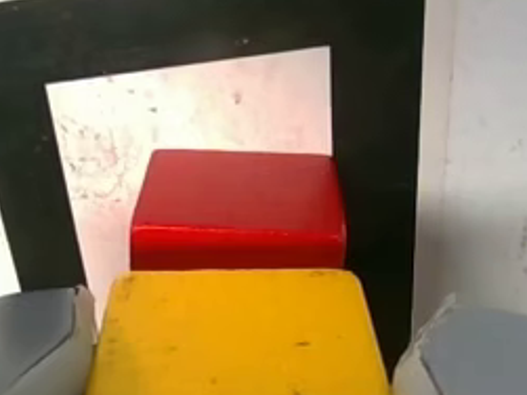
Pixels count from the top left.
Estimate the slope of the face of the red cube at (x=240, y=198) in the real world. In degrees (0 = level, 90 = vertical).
89°.
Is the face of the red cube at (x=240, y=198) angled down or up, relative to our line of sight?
Up.
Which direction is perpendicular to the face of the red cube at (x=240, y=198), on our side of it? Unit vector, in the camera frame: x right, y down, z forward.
(0.07, -0.92, -0.39)
